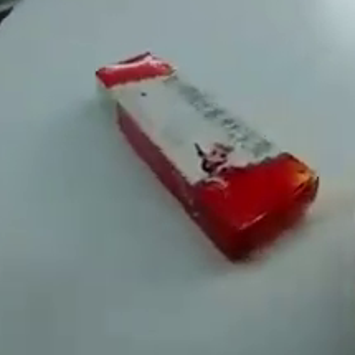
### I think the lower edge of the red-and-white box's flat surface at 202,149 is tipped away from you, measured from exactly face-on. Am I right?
No.

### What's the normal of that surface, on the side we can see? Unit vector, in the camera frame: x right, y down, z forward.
x=-0.14, y=-0.66, z=-0.74

